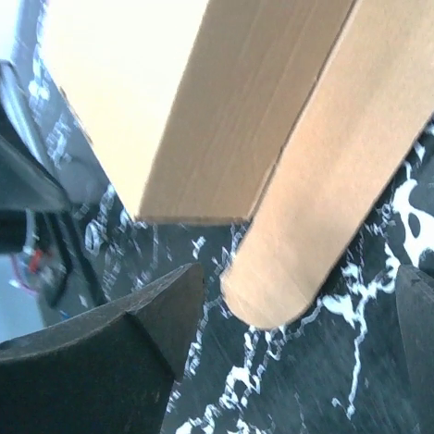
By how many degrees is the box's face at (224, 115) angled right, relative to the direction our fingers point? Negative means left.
31
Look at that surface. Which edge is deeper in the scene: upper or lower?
lower
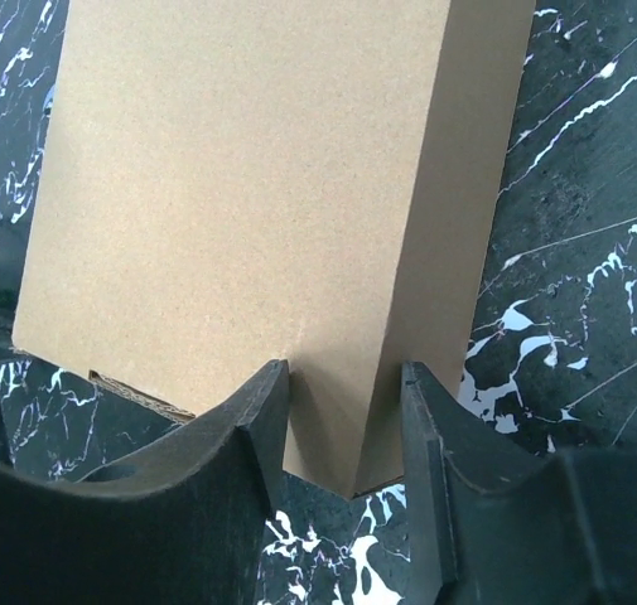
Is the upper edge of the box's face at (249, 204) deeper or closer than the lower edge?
deeper
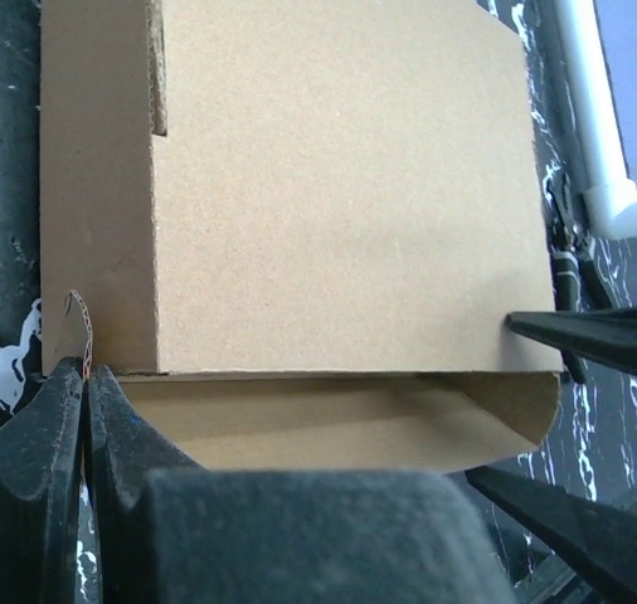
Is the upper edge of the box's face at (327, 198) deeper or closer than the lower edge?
deeper
